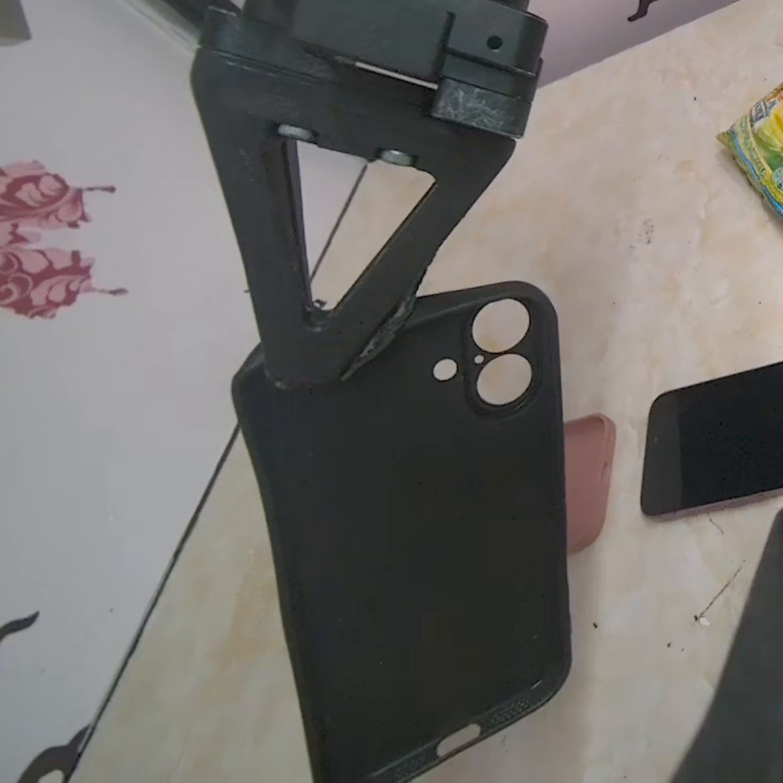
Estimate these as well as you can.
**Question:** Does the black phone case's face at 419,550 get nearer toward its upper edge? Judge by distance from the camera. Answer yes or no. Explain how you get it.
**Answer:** Normal (right, down, forward): (0.04, 0.42, -0.91)
Result: Yes.

